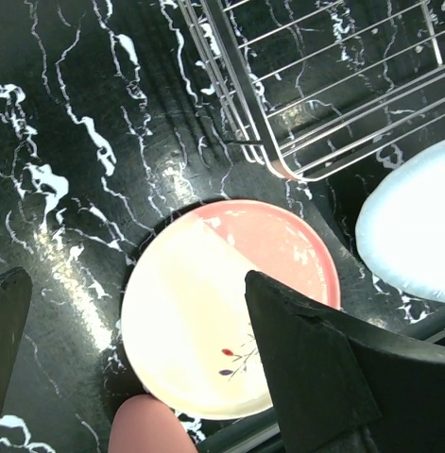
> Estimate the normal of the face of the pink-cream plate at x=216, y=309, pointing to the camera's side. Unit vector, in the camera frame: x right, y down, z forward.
[0.37, 0.14, -0.92]
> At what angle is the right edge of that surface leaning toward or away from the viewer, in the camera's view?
away by 22°
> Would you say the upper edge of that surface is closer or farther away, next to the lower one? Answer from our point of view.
closer
